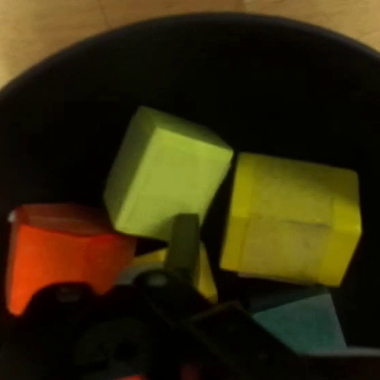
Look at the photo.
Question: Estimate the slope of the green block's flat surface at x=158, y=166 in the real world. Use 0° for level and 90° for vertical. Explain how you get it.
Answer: Normal (right, down, forward): x=0.26, y=0.45, z=-0.85
Up: x=0.06, y=0.13, z=-0.99
Result: 23°

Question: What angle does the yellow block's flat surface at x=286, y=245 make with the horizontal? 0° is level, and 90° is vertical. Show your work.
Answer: Normal (right, down, forward): x=-0.12, y=0.39, z=-0.91
Up: x=0.06, y=0.13, z=-0.99
Result: 19°

